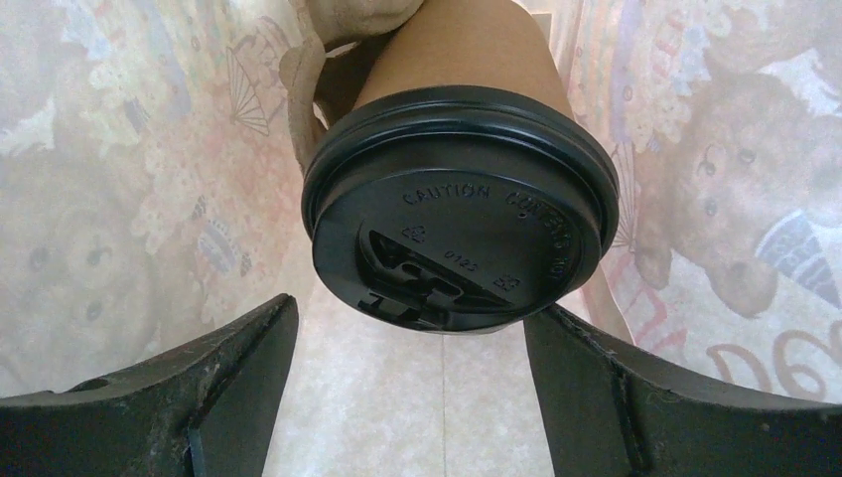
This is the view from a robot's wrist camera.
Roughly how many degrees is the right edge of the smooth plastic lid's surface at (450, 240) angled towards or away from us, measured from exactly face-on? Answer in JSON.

{"direction": "towards", "degrees": 6}

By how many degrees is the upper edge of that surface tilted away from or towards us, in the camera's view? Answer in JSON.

{"direction": "towards", "degrees": 49}

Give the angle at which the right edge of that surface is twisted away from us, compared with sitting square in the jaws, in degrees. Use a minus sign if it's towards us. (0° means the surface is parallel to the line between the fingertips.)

-6

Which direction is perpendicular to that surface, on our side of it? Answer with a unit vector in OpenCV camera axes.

(-0.11, 0.75, -0.66)

